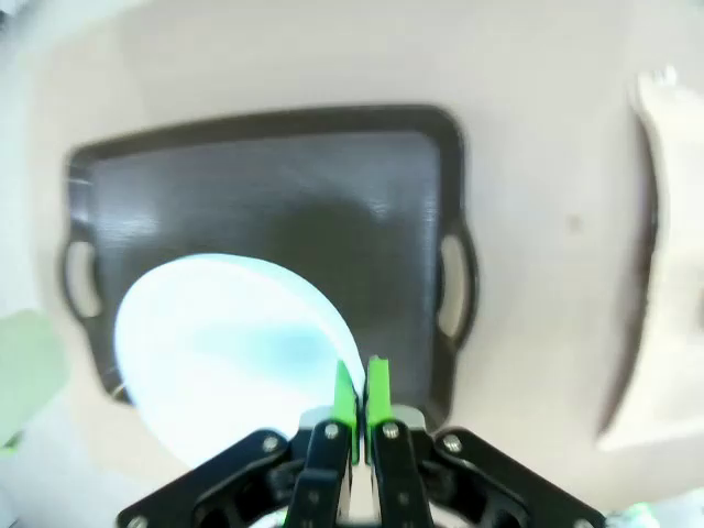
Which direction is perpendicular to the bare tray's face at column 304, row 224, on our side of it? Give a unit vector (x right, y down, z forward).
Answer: [-0.14, 0.22, -0.97]
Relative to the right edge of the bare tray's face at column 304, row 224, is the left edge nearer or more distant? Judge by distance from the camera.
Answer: more distant
